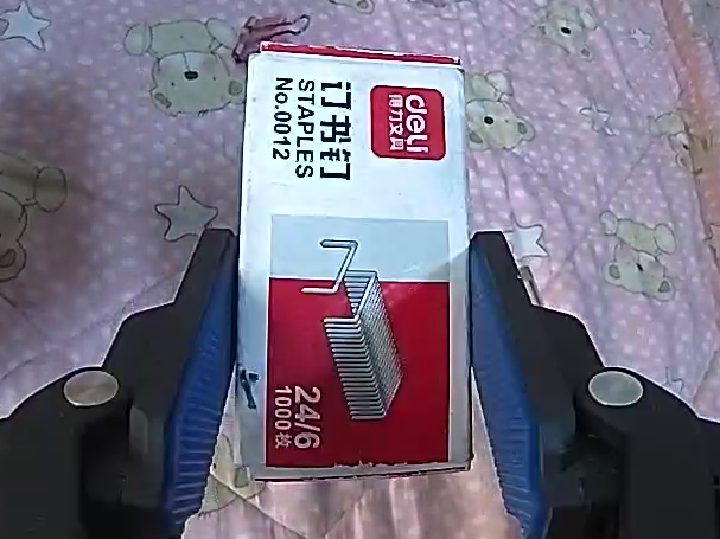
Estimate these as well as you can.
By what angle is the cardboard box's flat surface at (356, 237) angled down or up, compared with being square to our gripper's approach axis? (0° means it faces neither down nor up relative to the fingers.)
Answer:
Up by 38°.
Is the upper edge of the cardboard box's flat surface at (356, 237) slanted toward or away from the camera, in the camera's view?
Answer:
Away.
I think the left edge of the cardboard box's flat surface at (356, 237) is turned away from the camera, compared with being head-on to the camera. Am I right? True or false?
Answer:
False.
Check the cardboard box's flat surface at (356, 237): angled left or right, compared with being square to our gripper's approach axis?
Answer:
Right.
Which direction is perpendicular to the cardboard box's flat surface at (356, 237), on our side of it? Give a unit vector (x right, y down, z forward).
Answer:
x=0.18, y=-0.11, z=-0.98
